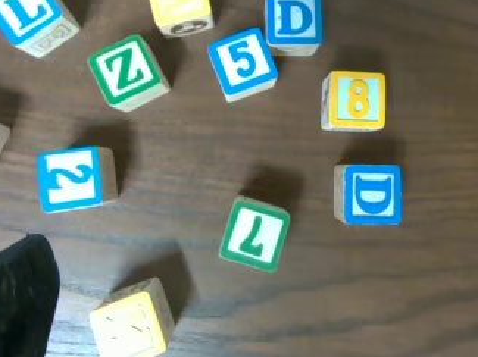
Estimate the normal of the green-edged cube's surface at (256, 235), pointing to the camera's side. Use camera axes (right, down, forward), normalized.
[-0.02, 0.02, -1.00]
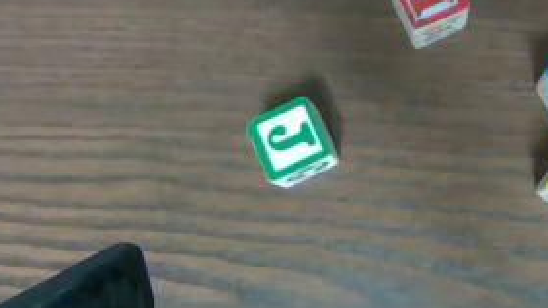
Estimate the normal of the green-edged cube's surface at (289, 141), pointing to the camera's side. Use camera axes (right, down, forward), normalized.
[-0.22, -0.12, -0.97]
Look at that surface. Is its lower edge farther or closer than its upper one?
Closer
